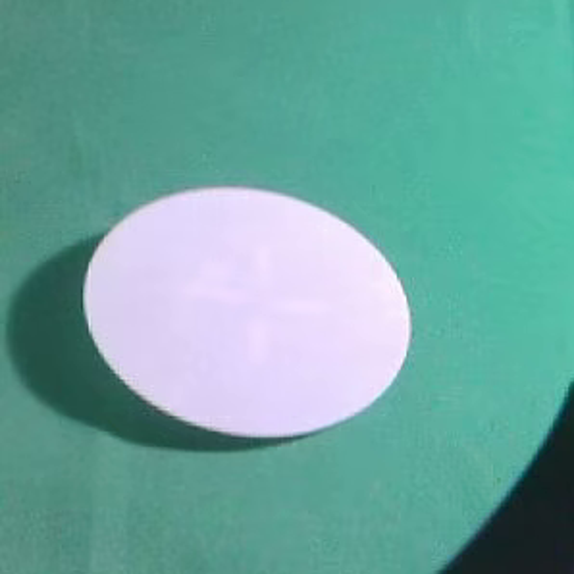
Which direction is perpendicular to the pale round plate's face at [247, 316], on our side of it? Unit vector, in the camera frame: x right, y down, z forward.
x=0.19, y=-0.65, z=-0.73
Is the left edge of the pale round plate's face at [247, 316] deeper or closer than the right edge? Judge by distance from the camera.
closer
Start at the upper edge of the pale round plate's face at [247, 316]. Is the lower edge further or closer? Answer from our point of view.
closer
